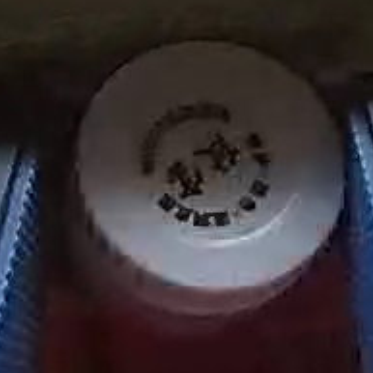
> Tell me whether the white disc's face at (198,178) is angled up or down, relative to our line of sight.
Up.
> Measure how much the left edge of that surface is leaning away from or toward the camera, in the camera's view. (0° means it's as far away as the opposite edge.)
Toward the camera by 7°.
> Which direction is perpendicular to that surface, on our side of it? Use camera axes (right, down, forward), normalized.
x=0.11, y=-0.39, z=-0.91
